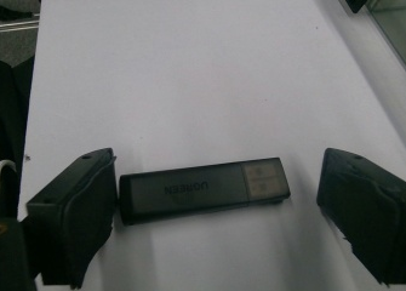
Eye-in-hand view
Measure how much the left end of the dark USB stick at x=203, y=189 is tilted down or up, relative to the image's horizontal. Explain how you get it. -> Ends: left x=119, y=202; right x=286, y=176
Result: Down by 9°
